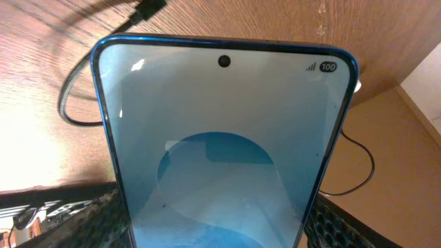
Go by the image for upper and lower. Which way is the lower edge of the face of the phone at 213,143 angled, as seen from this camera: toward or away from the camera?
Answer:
away
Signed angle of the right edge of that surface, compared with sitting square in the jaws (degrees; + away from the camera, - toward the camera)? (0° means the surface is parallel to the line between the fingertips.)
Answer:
0
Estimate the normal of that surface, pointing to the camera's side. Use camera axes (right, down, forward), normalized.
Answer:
x=0.00, y=0.43, z=-0.90
